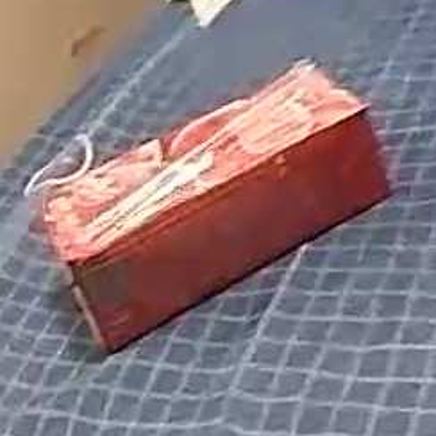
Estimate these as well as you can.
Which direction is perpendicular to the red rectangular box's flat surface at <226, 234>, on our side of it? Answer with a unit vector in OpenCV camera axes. [0.25, 0.28, -0.93]
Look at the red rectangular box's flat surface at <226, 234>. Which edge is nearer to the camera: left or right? the left edge
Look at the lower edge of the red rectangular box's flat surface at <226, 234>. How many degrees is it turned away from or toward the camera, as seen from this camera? away from the camera by 18°
